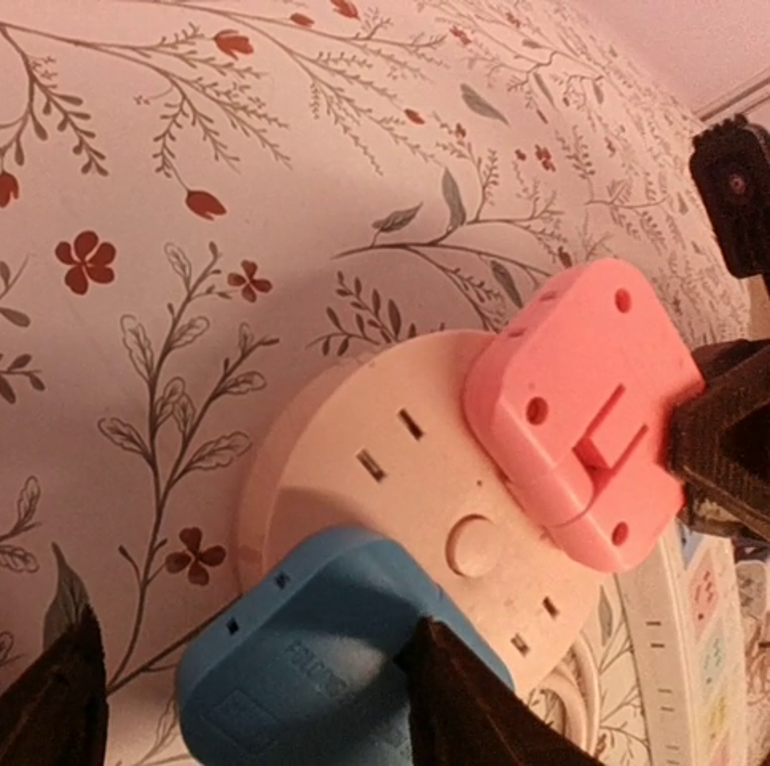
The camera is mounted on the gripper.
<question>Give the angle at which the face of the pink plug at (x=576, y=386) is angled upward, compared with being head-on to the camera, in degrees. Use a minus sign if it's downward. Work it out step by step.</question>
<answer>Normal (right, down, forward): (0.31, -0.04, -0.95)
Result: 2</answer>
